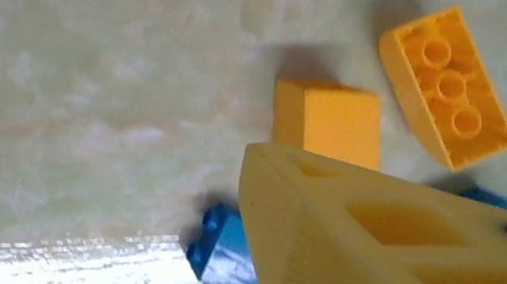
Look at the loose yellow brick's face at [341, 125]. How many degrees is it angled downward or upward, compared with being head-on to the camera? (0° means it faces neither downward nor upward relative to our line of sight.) 12 degrees down
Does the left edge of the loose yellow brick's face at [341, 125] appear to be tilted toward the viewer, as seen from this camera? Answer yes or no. yes
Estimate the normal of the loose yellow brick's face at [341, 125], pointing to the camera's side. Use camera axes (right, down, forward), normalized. x=0.31, y=0.22, z=-0.92
